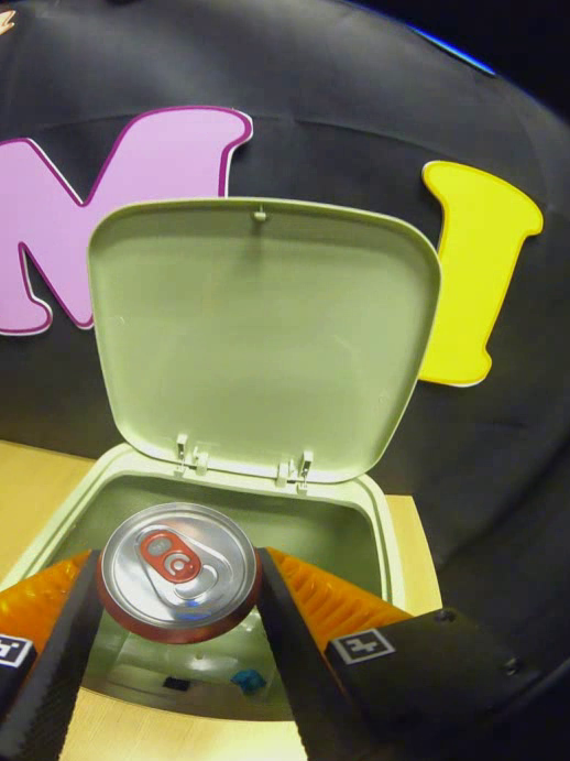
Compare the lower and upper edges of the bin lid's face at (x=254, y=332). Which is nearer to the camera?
Upper.
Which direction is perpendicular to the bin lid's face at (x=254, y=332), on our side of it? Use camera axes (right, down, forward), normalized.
(-0.04, 0.47, -0.88)
